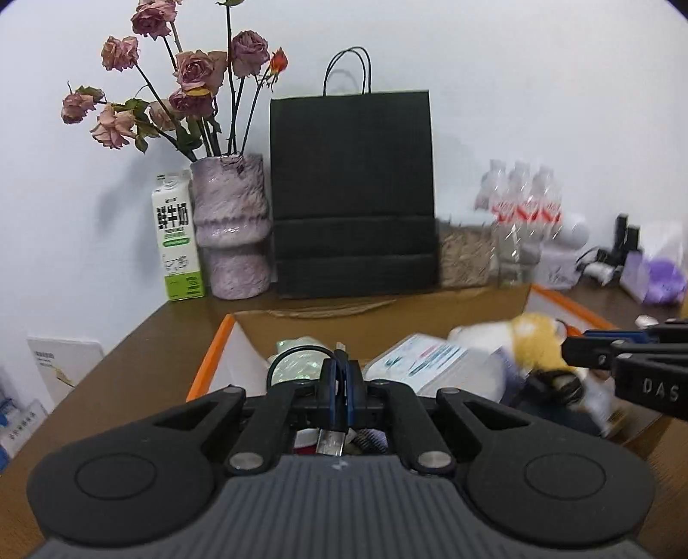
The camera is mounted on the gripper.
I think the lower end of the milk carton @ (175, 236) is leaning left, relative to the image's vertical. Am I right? no
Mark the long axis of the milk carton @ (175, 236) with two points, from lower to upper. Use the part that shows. (188, 299) and (166, 173)
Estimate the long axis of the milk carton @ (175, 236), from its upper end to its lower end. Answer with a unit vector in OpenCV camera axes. (0.09, 0.95, 0.29)
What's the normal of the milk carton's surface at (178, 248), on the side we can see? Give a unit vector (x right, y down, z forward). (0.24, 0.26, -0.93)
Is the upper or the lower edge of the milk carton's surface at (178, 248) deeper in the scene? lower
